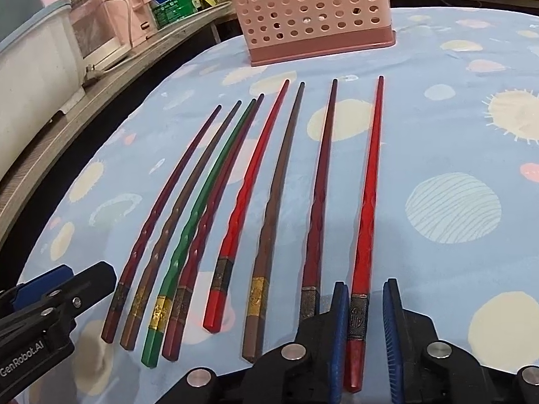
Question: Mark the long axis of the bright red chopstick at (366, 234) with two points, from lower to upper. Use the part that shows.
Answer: (351, 392) and (380, 76)

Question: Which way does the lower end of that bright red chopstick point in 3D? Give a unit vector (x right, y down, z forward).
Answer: [-0.27, 0.75, -0.61]

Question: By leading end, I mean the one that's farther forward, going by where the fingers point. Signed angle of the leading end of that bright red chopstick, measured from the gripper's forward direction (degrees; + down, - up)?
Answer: -36

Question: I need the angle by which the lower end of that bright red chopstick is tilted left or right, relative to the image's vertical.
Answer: 5° left

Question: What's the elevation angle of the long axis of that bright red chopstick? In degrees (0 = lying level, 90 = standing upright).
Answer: 0°

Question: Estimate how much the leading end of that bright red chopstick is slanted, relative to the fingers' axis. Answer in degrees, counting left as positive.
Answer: -5

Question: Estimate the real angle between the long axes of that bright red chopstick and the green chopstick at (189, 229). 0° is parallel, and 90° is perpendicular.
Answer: 3°

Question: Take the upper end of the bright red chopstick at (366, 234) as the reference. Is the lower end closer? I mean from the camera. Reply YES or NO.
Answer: YES

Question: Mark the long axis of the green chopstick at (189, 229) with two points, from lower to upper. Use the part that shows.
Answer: (147, 366) and (254, 99)

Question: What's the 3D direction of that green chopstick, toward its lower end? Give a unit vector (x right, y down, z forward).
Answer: [-0.22, 0.74, -0.63]

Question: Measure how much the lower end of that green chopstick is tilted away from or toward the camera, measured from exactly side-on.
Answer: 37° toward

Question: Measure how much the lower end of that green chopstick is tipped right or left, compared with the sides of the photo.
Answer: 22° left

